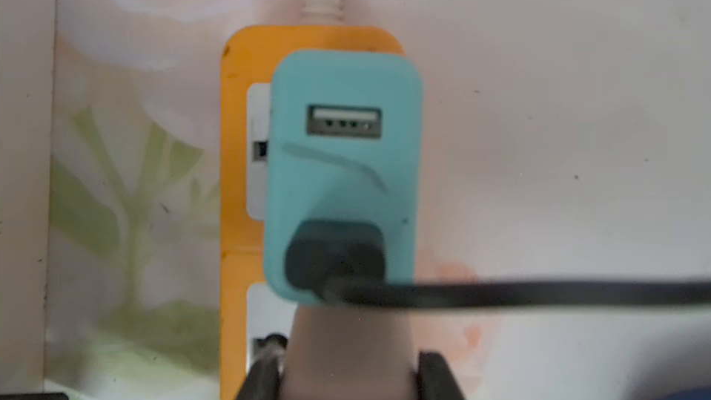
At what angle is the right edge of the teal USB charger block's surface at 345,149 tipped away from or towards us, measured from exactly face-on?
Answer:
2 degrees towards us
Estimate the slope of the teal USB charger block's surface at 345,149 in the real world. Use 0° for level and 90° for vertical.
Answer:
9 degrees
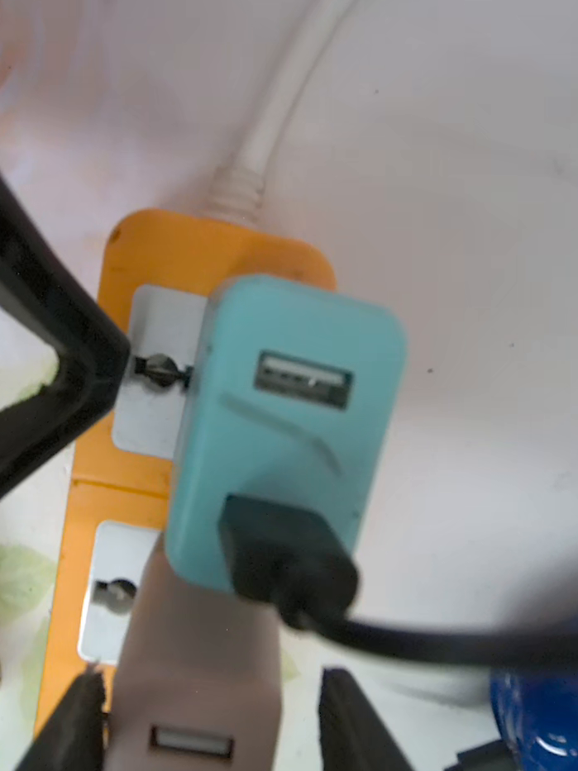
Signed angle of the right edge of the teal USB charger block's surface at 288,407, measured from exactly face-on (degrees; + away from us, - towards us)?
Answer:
10
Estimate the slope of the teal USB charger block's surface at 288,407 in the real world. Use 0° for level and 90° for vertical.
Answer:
7 degrees
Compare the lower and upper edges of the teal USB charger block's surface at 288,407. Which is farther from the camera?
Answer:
The lower edge
